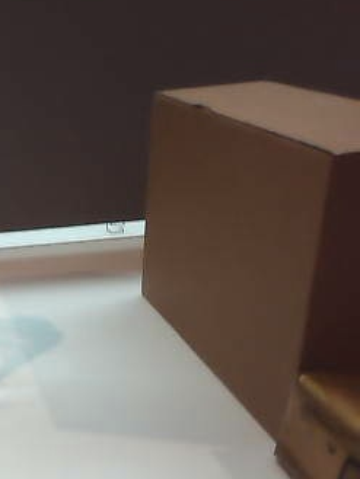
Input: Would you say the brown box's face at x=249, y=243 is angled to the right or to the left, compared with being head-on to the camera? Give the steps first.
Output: Normal (right, down, forward): x=-0.92, y=0.09, z=-0.38
Result: to the left
